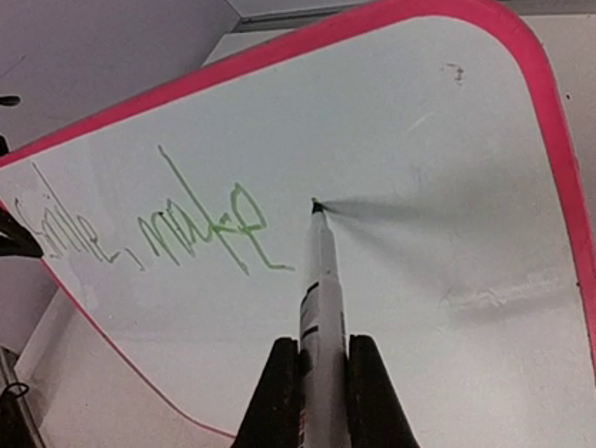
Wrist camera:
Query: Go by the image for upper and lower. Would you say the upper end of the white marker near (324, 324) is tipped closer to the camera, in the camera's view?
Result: no
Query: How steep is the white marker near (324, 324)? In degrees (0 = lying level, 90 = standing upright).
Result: 28°
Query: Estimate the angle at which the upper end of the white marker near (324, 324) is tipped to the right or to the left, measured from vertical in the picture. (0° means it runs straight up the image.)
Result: 2° left
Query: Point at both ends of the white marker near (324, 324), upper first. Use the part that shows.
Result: (320, 201) and (327, 447)
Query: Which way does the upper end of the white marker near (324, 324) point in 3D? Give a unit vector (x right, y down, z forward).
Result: (0.04, -0.40, 0.92)
